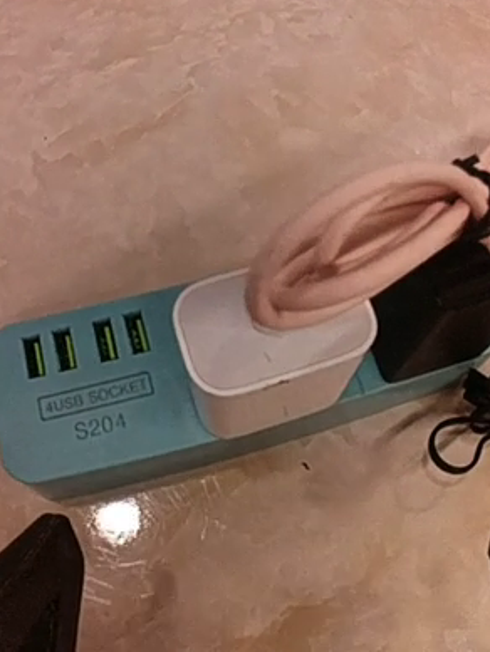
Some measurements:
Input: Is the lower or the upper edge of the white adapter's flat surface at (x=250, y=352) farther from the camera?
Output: The upper edge.
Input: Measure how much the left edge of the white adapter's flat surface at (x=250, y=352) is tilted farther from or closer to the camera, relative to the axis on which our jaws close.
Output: Closer to the camera by 1 degree.
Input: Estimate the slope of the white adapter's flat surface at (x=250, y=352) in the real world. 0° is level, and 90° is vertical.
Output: 8 degrees.
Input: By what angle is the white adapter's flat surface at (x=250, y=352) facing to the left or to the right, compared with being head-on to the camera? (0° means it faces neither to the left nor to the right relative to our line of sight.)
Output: To the left by 3 degrees.
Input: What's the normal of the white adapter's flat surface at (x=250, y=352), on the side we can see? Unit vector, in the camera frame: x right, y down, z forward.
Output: (-0.05, -0.33, -0.94)
